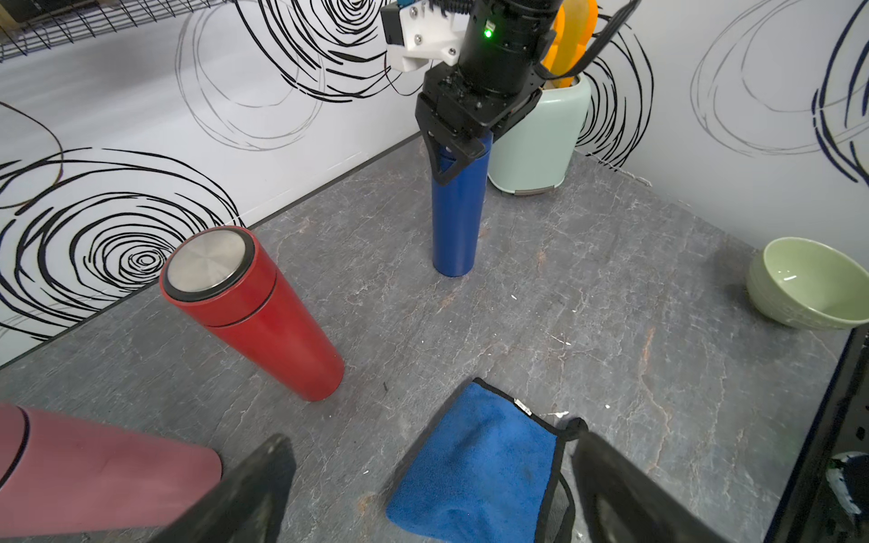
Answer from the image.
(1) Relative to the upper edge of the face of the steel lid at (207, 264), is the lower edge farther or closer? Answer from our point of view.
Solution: Closer.
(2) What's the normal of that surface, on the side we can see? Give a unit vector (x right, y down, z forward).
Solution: [-0.01, -0.58, -0.82]
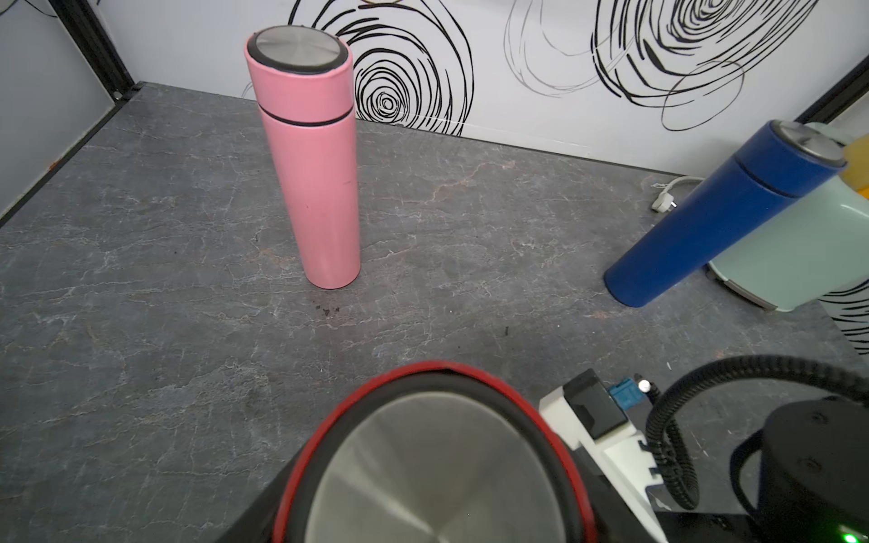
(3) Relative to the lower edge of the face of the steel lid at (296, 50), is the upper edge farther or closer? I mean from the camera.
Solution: Farther.
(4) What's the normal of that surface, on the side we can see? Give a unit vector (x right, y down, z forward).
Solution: [0.19, -0.55, -0.81]
